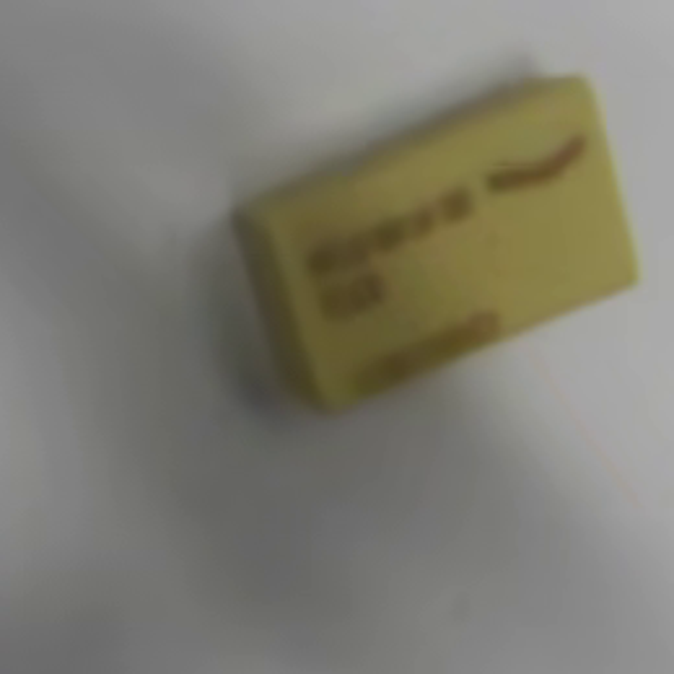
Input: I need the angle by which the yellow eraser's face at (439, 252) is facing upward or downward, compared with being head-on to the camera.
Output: 1° down
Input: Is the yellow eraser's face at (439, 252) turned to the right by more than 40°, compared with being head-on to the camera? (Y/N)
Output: N
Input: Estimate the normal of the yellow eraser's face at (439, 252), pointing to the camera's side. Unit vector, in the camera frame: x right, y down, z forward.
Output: [0.35, 0.07, -0.93]
